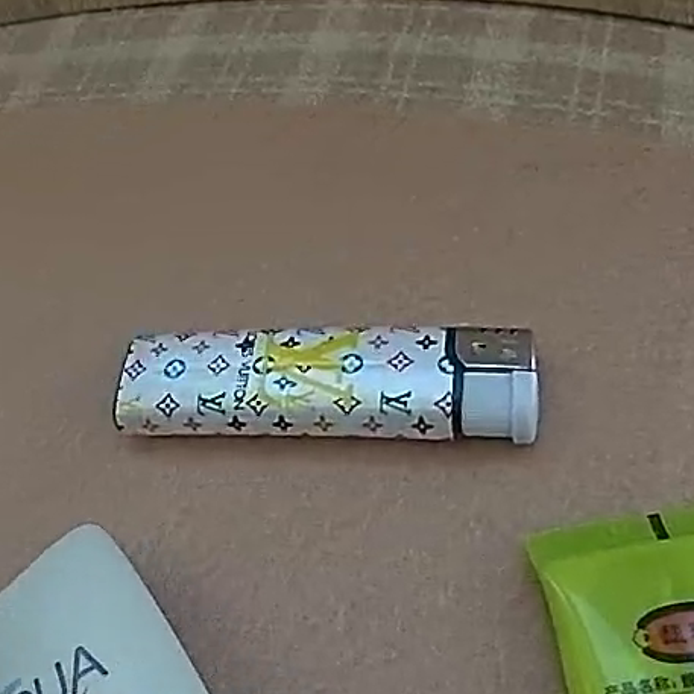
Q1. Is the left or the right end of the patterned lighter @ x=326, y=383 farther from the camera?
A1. The left end

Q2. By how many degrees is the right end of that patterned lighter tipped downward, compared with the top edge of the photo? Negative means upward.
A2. 1

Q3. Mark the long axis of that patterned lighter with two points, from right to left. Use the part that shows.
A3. x=540, y=391 and x=112, y=387

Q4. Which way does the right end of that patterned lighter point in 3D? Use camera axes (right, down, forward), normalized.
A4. [0.97, -0.01, -0.25]

